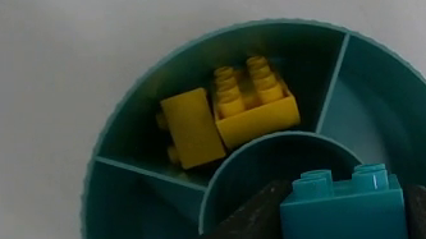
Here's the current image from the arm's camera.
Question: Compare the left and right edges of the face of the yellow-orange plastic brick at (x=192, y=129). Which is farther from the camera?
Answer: the left edge

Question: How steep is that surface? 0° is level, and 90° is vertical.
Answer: 7 degrees

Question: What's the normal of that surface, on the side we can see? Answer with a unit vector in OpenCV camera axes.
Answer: (-0.23, -0.06, -0.97)

